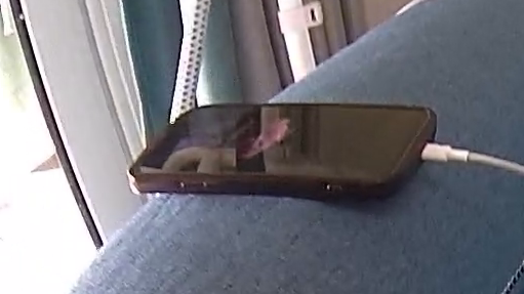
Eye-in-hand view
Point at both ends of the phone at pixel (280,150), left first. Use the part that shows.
(130,162) and (433,147)

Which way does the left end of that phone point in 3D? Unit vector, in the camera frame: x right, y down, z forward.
(-0.92, 0.00, 0.38)

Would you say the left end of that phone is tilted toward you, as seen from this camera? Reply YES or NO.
NO

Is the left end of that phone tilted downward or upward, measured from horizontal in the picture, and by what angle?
3 degrees down

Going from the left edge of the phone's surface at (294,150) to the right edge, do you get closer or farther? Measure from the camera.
closer

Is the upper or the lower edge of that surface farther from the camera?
upper

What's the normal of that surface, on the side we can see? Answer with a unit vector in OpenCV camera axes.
(-0.20, -0.86, -0.48)

